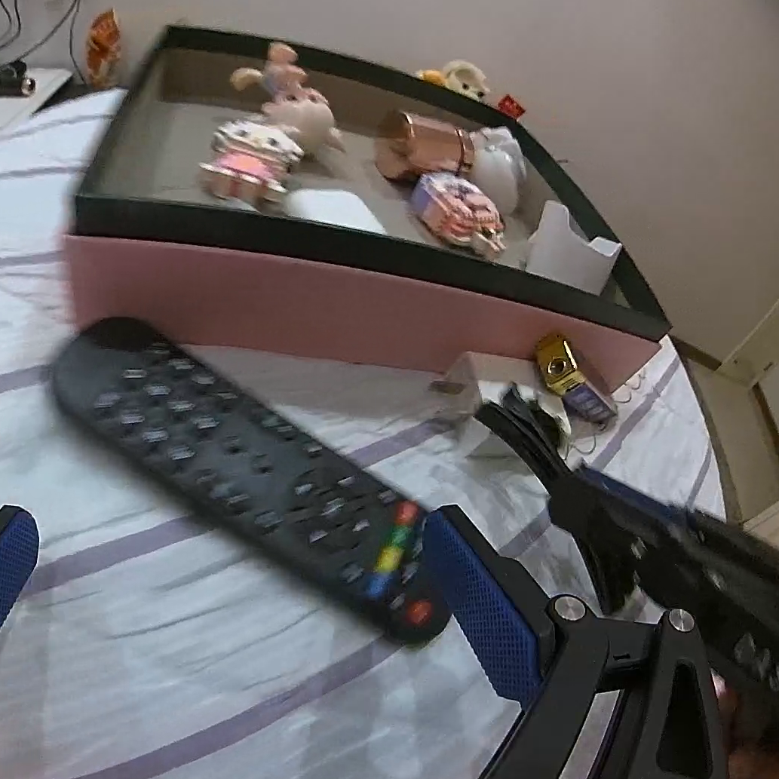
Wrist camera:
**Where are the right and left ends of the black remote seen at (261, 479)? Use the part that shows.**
(456, 609) and (71, 338)

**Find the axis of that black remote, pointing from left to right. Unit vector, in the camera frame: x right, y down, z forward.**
[0.82, 0.56, 0.13]

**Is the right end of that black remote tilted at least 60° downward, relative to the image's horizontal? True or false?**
False

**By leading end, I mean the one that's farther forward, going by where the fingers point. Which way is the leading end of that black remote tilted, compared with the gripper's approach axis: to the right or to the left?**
Left

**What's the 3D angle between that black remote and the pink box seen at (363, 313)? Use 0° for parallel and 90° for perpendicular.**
34°

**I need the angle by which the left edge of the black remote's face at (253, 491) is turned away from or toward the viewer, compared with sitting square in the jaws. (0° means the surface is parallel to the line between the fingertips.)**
Toward by 10°

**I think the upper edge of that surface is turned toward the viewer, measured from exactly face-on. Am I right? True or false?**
False

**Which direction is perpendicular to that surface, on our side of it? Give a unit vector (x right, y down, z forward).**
[0.47, -0.52, -0.71]

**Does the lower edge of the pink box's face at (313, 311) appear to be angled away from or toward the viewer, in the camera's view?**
Away

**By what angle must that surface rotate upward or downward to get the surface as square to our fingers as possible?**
Turn it up by 37°

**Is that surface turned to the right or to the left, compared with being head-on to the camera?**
Right

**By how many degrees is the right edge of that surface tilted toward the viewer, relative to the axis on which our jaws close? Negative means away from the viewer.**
1

